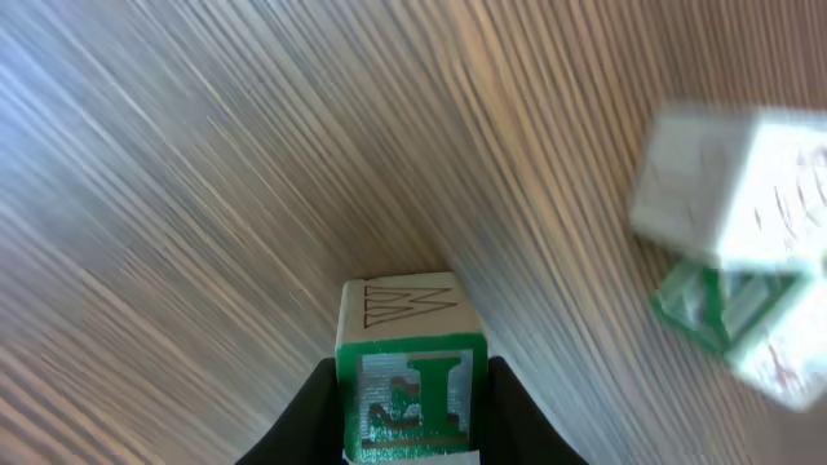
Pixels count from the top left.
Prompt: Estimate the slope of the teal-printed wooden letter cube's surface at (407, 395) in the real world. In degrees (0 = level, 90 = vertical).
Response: 9°

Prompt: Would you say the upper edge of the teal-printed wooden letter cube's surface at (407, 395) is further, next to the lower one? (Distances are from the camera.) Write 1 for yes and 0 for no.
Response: 0

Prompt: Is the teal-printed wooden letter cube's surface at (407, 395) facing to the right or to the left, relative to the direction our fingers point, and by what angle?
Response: Right by 5°

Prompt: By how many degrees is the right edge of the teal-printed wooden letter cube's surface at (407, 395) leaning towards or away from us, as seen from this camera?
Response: Away by 5°

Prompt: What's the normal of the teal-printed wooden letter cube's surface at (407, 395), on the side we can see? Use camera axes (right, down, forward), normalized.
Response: [0.08, 0.21, -0.97]

